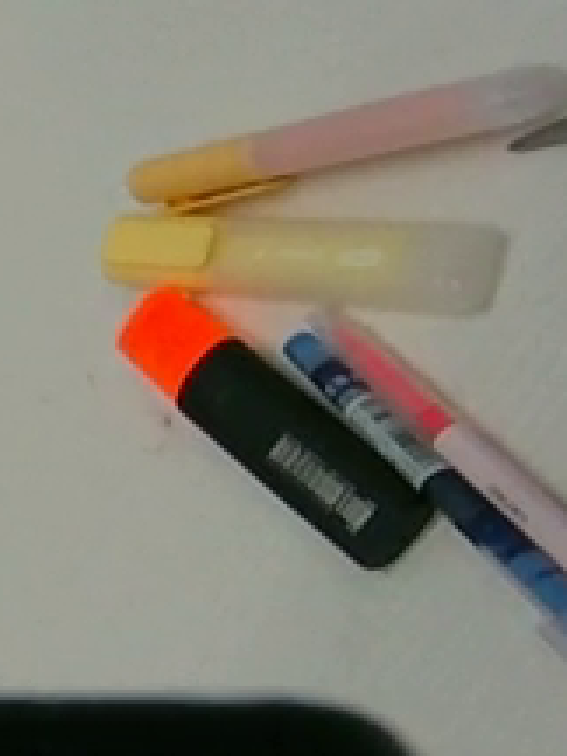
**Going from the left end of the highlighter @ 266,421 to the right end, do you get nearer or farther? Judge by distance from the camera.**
nearer

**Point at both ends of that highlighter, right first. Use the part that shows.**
411,545 and 134,309

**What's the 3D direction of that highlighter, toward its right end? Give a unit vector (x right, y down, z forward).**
x=0.61, y=0.56, z=-0.55

